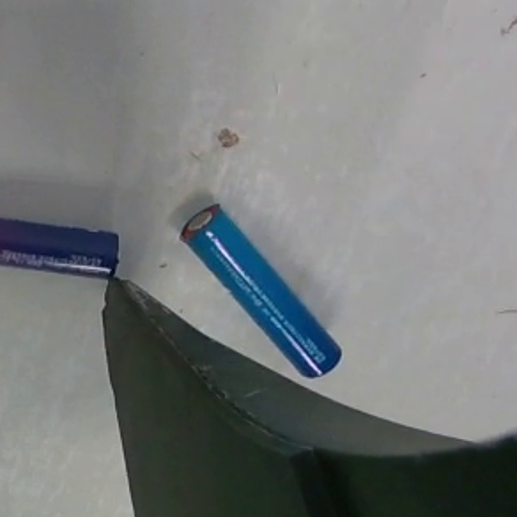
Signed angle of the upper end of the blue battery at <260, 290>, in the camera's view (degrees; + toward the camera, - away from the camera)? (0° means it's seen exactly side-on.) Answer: 27
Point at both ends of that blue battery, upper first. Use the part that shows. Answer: <195, 215> and <329, 371>
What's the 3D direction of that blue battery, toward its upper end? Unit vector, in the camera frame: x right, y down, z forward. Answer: x=-0.57, y=-0.71, z=-0.42
